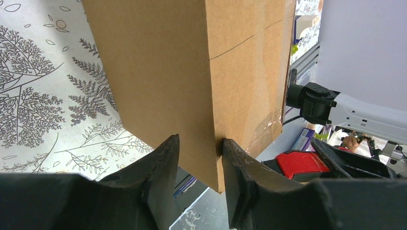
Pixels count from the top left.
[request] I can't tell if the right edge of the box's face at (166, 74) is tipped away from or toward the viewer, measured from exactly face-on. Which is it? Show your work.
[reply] Normal (right, down, forward): x=-0.69, y=0.41, z=-0.60
Result: toward
